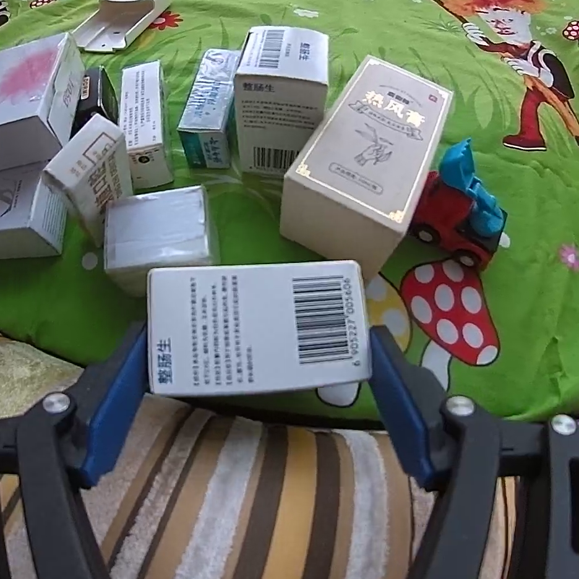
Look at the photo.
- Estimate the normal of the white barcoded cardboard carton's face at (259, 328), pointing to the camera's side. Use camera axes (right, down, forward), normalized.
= (0.12, -0.26, -0.96)
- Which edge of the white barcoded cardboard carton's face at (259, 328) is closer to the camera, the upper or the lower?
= Lower
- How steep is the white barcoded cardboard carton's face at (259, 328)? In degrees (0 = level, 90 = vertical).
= 5°
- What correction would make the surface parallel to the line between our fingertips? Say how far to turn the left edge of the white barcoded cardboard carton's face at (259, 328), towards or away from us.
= Turn it 3° away from us
